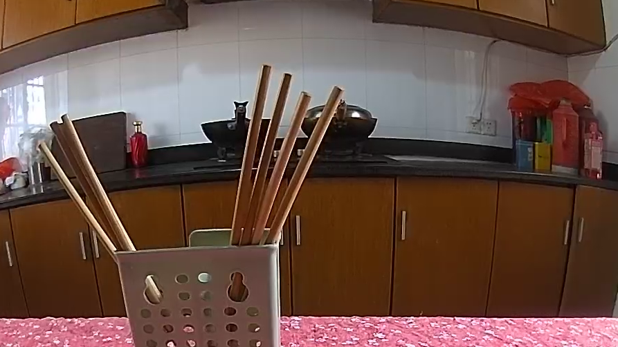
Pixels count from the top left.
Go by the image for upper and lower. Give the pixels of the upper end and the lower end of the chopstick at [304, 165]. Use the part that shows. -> [340, 87] and [269, 243]
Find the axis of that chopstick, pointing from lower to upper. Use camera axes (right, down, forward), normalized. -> [0.40, -0.90, -0.16]
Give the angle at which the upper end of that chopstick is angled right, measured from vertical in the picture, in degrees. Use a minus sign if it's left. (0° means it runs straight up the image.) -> 24
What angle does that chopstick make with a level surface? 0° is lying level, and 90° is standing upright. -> 65°
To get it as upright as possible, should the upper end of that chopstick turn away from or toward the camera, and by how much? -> turn it 6° away from the camera
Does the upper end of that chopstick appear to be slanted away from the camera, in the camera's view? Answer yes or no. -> no
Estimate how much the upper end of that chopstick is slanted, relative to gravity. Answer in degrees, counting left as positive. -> -24
